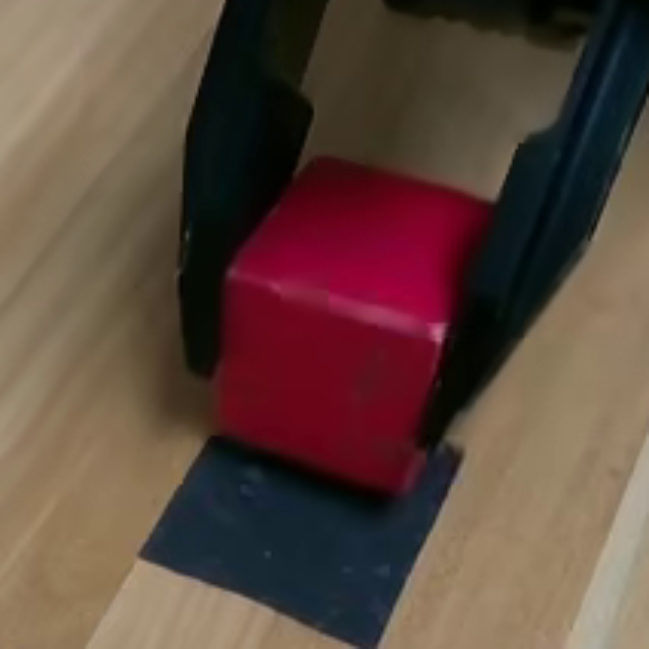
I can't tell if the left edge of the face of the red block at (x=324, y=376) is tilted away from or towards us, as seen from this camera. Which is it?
Away.
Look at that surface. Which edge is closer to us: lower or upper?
Upper.
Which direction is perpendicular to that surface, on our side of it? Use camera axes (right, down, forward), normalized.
(-0.34, 0.55, -0.77)
